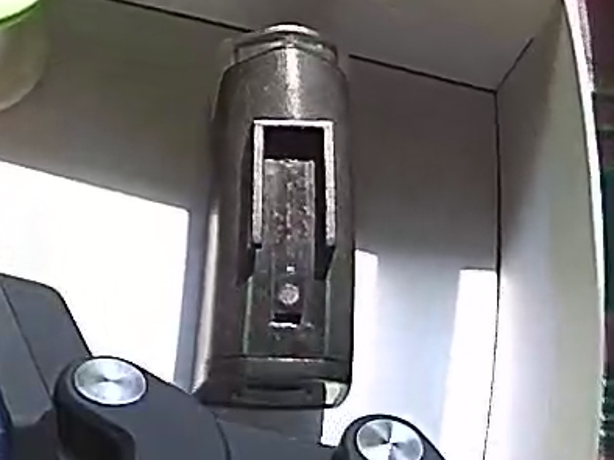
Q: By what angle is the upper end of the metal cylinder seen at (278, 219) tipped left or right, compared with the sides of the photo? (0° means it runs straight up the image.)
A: 1 deg right
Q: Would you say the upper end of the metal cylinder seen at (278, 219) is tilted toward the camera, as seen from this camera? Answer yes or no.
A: No
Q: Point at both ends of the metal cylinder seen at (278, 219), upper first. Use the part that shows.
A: (274, 27) and (267, 410)
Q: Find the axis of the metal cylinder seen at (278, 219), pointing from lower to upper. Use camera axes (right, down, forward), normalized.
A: (-0.03, -0.93, 0.37)
